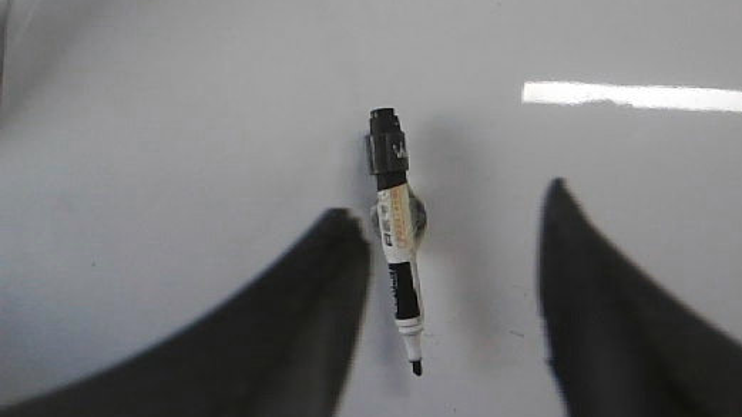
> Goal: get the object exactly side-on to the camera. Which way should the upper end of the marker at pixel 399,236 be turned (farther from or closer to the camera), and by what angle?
Turn it farther from the camera by 8 degrees
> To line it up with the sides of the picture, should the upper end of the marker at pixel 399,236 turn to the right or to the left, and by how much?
Turn it to the right by 8 degrees
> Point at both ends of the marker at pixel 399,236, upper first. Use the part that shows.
382,108 and 418,375
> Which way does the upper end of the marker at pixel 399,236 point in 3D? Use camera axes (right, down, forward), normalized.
[-0.14, -0.99, -0.08]
